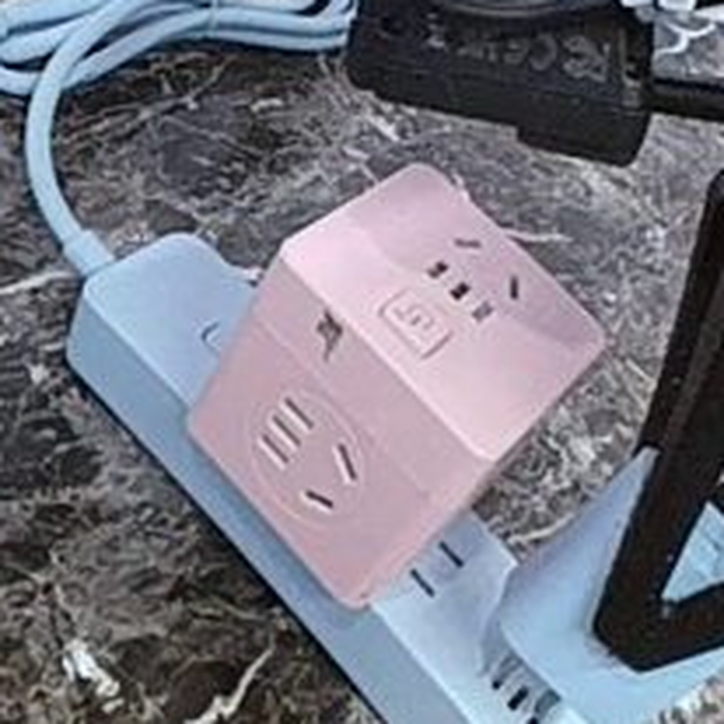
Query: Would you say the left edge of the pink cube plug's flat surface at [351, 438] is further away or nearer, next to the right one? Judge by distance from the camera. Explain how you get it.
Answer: Normal (right, down, forward): x=-0.54, y=0.37, z=-0.76
Result: Further away
